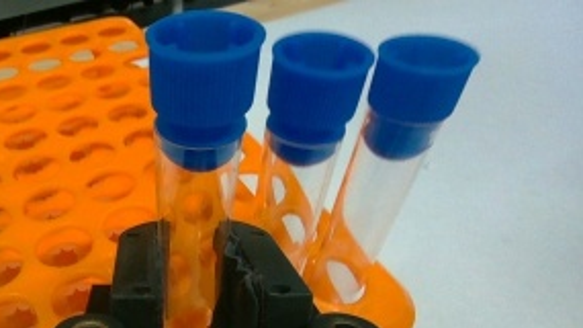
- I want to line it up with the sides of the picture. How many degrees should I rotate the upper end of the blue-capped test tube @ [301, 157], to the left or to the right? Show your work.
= Ends: upper [328, 33]; lower [277, 267]
Result: turn it left by 12°
